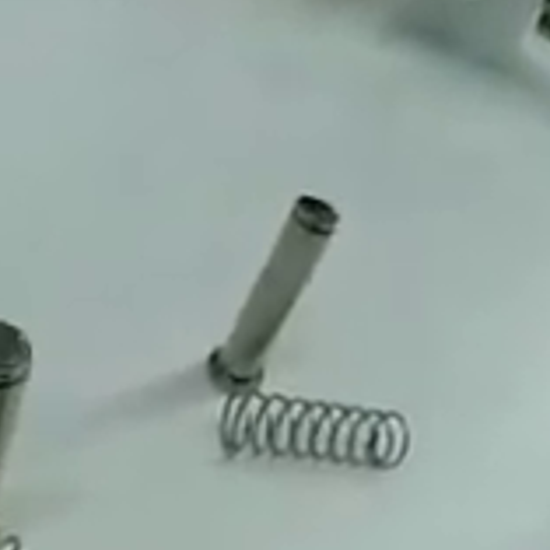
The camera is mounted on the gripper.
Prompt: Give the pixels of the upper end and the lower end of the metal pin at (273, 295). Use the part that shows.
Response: (321, 200) and (223, 389)

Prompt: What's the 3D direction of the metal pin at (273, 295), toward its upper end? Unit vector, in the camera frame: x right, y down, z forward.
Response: (0.39, -0.76, -0.53)

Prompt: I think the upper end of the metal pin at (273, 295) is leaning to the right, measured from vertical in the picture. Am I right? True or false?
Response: true

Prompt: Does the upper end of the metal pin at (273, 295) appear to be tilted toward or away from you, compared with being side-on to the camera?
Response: toward

